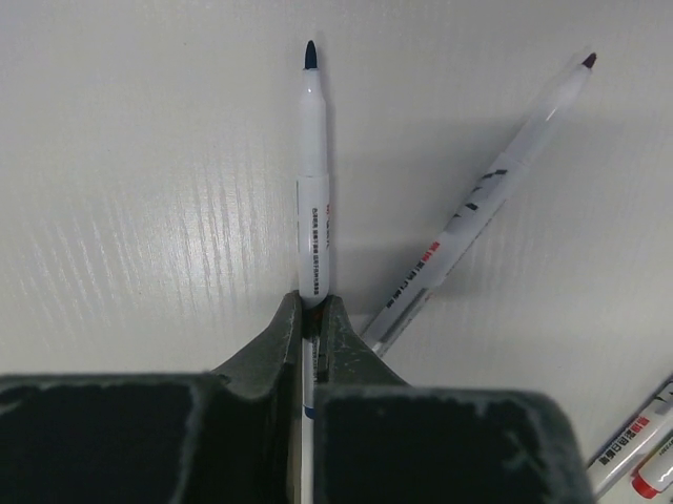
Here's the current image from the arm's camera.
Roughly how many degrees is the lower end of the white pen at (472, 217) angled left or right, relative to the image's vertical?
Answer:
37 degrees left.
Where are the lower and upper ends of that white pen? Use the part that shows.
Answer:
(371, 349) and (596, 55)
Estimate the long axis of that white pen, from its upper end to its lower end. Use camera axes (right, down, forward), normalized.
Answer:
x=-0.51, y=0.78, z=0.36
